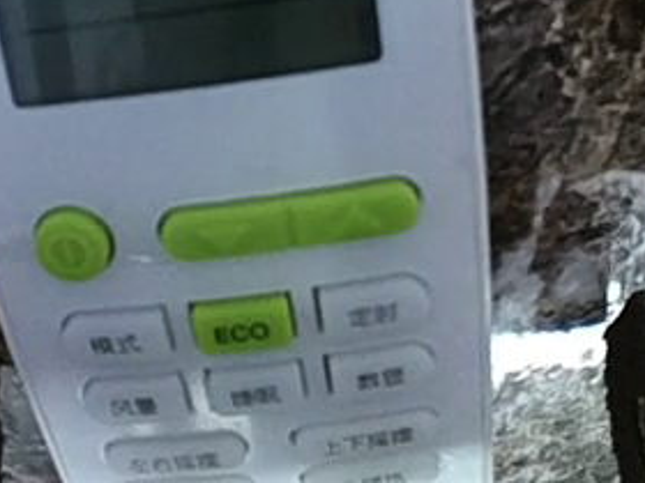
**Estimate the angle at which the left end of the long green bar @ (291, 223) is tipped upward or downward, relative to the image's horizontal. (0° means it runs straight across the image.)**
8 deg downward.

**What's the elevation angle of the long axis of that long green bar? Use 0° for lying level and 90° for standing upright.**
2 deg.

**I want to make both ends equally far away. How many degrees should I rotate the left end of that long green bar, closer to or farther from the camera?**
Turn it 1 deg farther from the camera.

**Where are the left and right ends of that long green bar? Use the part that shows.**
(160, 238) and (421, 203)

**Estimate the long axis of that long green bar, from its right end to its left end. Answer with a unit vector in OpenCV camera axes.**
[-0.99, 0.15, -0.05]

